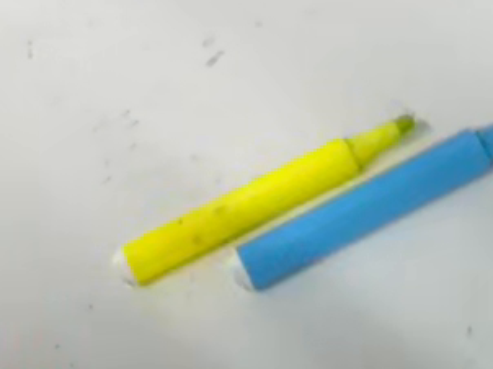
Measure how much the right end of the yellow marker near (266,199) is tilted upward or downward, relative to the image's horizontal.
27 degrees up.
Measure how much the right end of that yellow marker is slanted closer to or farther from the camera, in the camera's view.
2 degrees farther.
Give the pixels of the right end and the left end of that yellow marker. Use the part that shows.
(417,122) and (121,272)
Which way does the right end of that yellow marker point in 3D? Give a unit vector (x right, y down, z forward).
[0.90, -0.45, 0.03]
